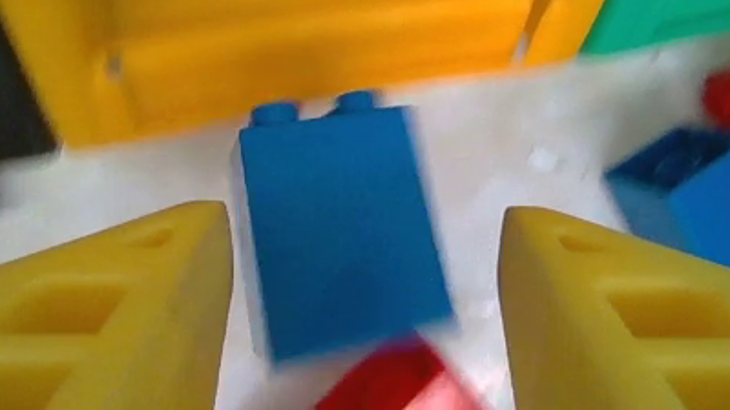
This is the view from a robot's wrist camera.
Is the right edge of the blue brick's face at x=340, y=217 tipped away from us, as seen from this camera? Yes.
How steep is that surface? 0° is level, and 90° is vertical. 14°.
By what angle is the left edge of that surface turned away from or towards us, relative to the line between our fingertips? 12° towards us.
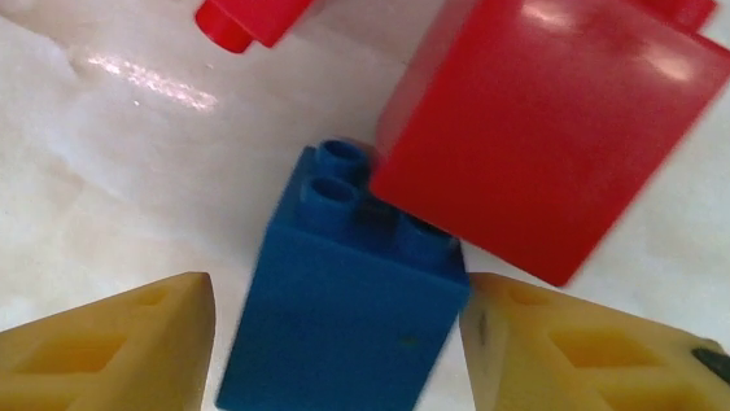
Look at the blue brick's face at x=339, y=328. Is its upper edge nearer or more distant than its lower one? Nearer.
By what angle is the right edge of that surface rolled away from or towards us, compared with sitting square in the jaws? 7° towards us.
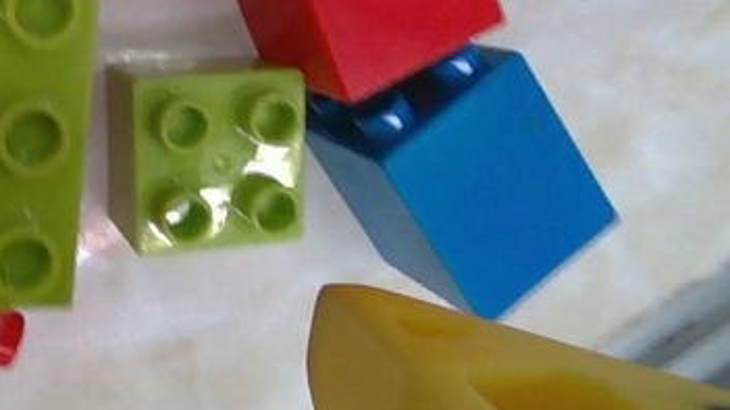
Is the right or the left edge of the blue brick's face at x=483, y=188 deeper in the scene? The right edge.
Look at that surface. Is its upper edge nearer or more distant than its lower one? Nearer.
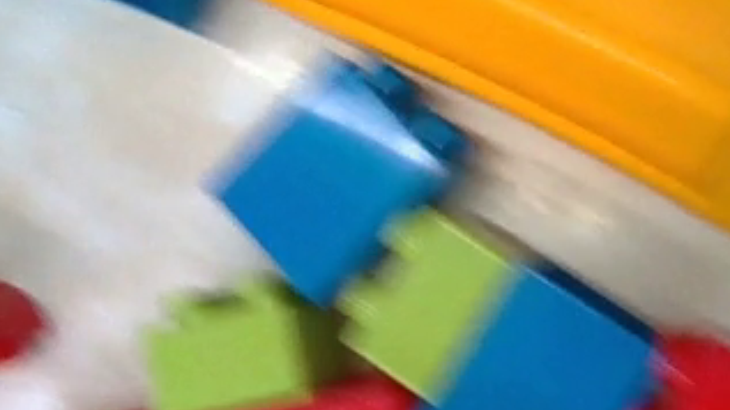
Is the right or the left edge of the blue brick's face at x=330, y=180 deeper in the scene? The left edge.
